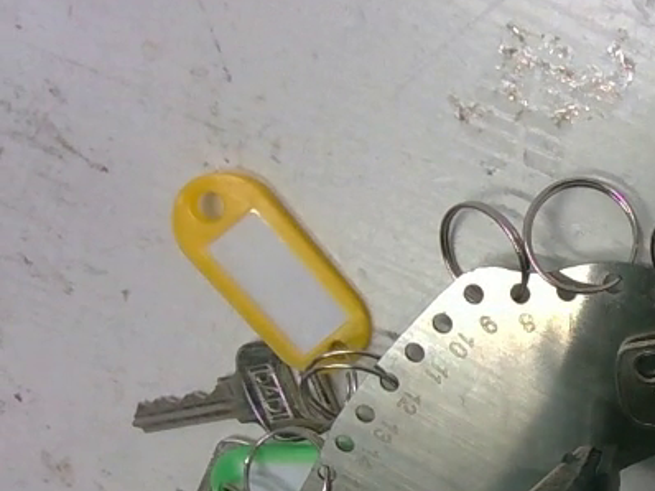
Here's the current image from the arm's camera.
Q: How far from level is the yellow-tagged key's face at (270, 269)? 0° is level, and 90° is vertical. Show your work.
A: Normal (right, down, forward): (-0.45, 0.12, -0.88)
Up: (-0.52, 0.16, -0.84)
Result: 5°
